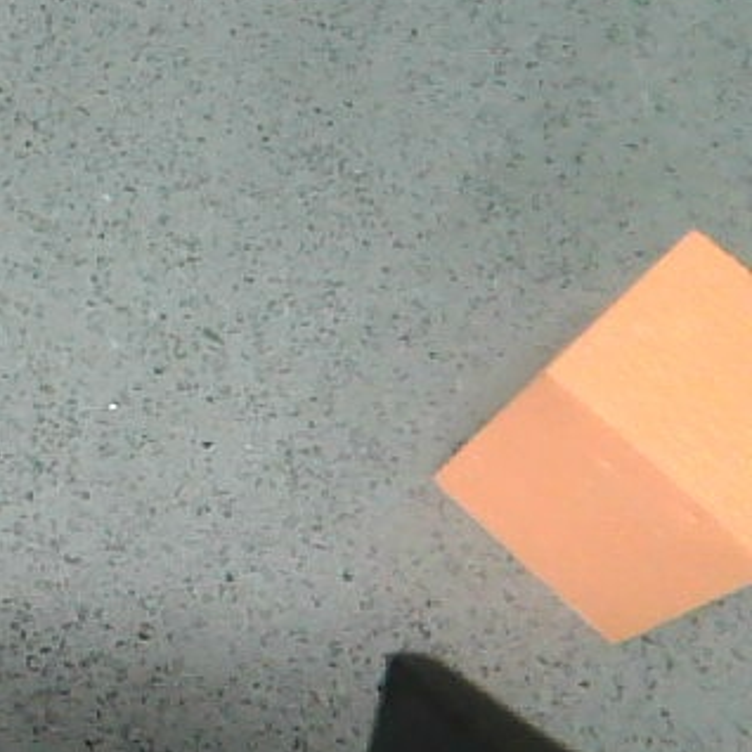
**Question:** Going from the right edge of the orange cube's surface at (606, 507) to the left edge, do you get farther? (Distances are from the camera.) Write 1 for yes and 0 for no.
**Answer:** 1

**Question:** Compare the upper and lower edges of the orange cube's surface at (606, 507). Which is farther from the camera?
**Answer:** the lower edge

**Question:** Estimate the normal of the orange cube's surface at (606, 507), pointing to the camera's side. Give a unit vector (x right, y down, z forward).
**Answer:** [-0.60, 0.54, -0.59]

